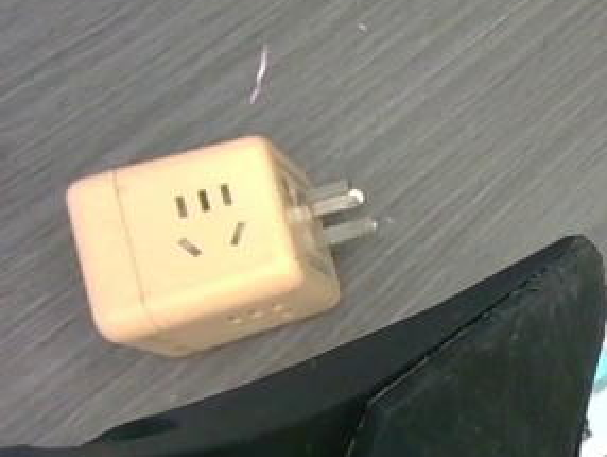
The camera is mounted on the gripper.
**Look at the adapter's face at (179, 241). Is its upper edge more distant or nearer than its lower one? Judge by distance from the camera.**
More distant.

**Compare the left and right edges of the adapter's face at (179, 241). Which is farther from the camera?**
The left edge.

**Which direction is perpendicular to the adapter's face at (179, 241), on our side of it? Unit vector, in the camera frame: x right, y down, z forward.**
[-0.25, -0.22, -0.94]

